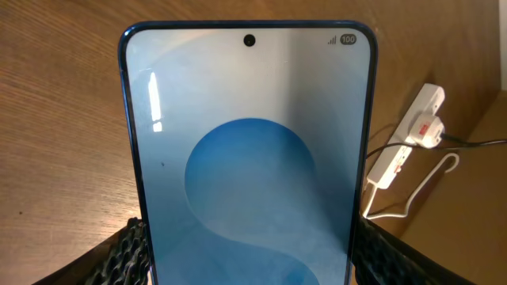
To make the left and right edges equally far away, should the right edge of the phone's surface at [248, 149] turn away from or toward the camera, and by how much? Turn it 2° toward the camera.
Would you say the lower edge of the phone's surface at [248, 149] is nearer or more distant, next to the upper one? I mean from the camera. More distant.
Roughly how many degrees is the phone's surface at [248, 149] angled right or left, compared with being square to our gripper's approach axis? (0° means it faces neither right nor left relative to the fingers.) 3° right.
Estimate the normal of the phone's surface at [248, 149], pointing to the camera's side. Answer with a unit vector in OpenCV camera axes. x=0.05, y=0.23, z=-0.97
